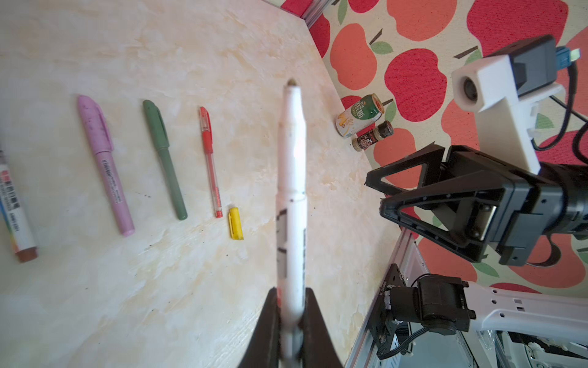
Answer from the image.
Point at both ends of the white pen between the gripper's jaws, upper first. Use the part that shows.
column 292, row 78 and column 290, row 361
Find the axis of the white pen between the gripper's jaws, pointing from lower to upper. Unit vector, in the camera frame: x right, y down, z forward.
x=0.01, y=-0.96, z=-0.28
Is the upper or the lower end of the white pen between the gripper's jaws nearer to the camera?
Upper.
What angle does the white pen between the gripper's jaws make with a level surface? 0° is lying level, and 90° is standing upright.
30°.
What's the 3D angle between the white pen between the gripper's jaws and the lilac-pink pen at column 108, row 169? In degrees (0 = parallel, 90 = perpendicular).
28°.
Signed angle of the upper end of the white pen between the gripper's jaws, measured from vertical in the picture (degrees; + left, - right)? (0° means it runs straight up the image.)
0
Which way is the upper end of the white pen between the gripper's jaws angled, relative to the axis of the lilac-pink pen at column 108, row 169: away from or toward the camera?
Toward.
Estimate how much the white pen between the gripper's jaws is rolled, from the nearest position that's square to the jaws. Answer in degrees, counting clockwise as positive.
0
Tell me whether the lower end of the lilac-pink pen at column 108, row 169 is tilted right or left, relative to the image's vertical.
Right.
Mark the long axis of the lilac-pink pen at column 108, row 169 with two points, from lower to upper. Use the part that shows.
column 127, row 236 and column 86, row 95
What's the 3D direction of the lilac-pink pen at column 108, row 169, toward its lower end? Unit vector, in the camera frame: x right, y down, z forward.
x=0.36, y=0.93, z=-0.04
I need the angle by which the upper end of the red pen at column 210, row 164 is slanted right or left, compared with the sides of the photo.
Left by 8°.
